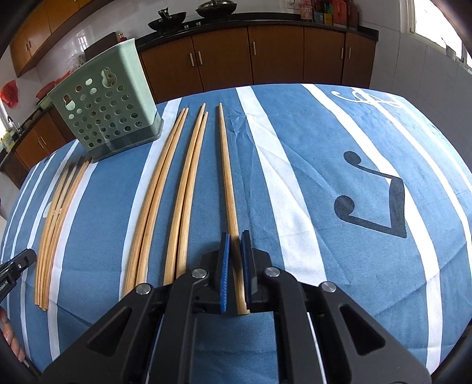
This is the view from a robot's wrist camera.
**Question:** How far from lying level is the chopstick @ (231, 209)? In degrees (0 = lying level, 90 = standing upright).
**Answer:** 1 deg.

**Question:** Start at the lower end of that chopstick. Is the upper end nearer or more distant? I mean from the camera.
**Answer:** More distant.

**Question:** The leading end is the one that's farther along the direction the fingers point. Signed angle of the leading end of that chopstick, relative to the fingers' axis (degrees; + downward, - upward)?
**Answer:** -37

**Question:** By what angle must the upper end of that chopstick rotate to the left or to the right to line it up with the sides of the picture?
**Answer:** Turn it right by 6 deg.

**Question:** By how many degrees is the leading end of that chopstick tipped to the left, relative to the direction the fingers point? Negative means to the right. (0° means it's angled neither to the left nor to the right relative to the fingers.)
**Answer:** 8

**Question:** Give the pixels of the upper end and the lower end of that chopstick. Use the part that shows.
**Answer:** (220, 103) and (243, 314)

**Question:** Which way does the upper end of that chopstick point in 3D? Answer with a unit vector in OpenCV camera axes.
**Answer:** [-0.11, -0.78, 0.62]

